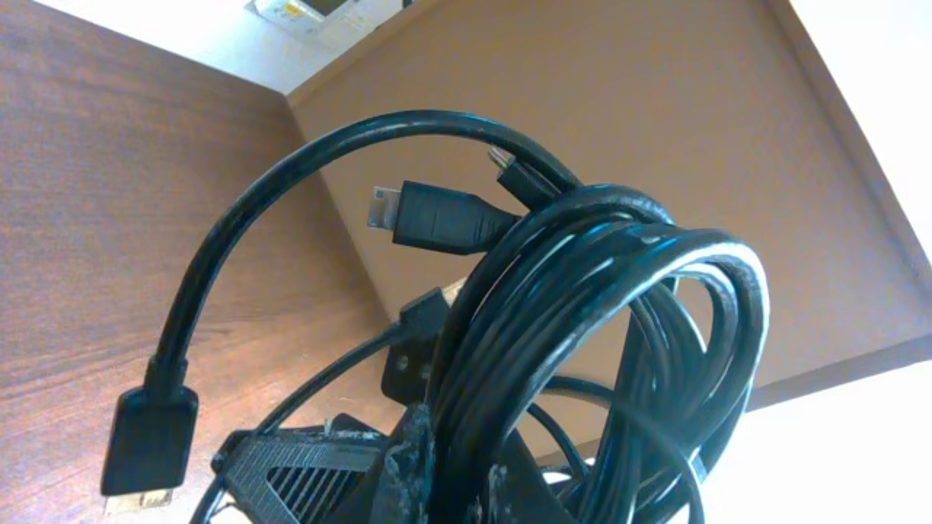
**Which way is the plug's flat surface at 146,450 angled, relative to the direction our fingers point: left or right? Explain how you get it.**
Normal (right, down, forward): [0.48, 0.12, -0.87]
Fingers: [0.01, -0.44, 0.90]
Result: Right

